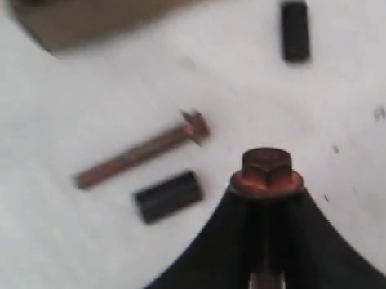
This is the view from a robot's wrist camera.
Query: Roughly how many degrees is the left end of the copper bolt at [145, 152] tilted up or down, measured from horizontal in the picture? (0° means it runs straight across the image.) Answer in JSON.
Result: {"direction": "down", "degrees": 25}
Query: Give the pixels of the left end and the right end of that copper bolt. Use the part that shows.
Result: [76, 184] and [206, 123]
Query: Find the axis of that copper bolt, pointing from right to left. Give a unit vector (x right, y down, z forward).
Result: [-0.90, 0.43, -0.07]
